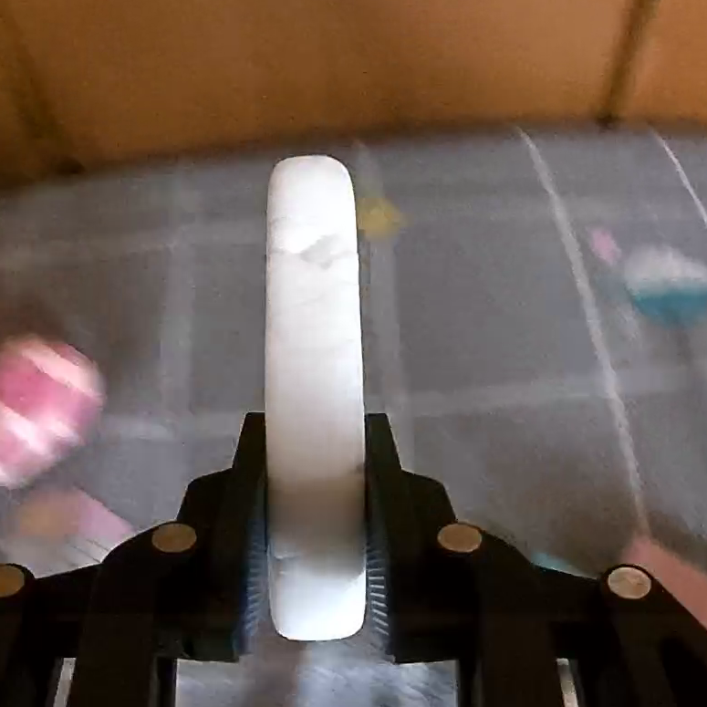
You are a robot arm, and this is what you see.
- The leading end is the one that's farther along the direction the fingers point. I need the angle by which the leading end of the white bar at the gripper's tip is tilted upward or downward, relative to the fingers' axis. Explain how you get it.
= Ends: upper (x=314, y=155); lower (x=316, y=641)
Axis, lower to upper (right, down, forward): x=-0.02, y=-0.98, z=0.21
Fingers: x=-0.07, y=-0.38, z=0.92
Result: 55 degrees upward.
